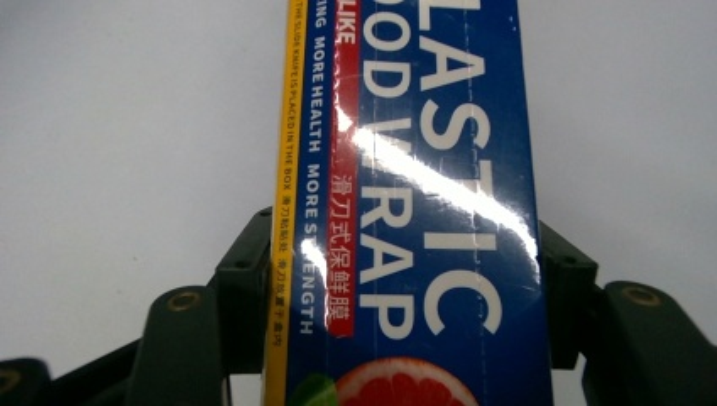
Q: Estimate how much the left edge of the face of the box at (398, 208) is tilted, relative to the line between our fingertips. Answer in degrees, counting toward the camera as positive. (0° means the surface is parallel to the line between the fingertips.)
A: -1
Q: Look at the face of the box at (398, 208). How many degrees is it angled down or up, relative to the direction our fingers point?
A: 30° up
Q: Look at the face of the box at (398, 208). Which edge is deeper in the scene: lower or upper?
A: the upper edge
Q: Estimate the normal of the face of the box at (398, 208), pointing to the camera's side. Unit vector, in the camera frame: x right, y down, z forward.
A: (-0.02, -0.21, -0.98)
